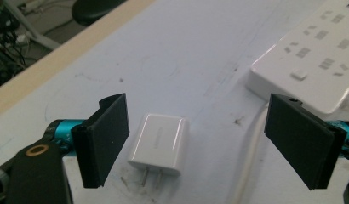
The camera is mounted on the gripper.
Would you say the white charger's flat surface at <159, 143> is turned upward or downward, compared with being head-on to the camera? upward
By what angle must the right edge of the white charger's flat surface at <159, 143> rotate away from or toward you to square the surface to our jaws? turn it 1° away from me
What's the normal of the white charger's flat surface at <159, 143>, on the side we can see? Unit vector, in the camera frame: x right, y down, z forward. (-0.04, -0.57, -0.82)
